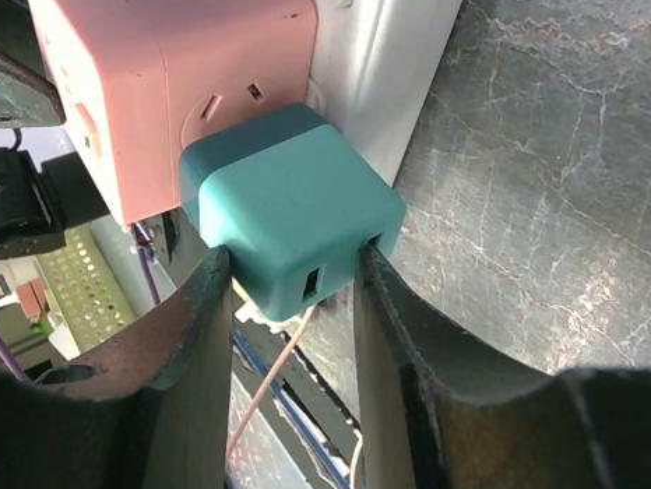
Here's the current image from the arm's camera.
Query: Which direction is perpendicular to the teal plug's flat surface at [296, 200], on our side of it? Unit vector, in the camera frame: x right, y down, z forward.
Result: (0.14, -0.53, -0.84)
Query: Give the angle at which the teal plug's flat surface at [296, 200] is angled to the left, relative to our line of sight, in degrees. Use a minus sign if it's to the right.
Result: -7
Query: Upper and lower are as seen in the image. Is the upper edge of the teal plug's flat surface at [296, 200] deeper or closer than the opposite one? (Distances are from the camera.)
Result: Deeper.
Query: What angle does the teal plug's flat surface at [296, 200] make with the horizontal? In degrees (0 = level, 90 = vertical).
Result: 87°.
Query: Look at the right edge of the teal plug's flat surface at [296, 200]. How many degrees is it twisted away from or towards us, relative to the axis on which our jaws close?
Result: 6° away from us.
